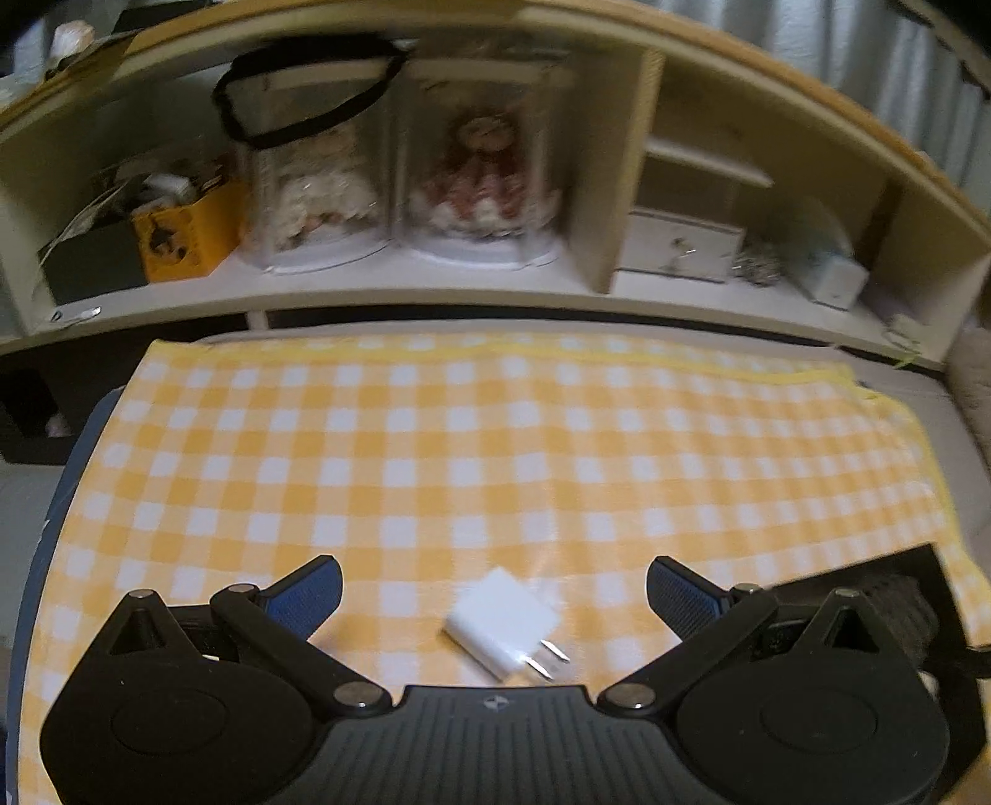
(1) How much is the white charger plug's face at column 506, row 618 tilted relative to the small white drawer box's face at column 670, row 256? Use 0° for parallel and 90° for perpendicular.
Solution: 82 degrees
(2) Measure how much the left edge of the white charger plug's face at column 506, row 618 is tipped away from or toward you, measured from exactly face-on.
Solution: 8 degrees toward
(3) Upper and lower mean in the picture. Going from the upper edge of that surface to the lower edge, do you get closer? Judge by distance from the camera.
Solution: yes
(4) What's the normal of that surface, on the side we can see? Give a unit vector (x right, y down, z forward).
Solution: (0.11, -0.68, -0.72)
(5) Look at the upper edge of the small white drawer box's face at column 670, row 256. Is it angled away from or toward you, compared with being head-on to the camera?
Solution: toward
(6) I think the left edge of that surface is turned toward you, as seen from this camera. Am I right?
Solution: yes
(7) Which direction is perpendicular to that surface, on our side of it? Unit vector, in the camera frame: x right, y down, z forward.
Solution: (0.13, 0.63, -0.76)
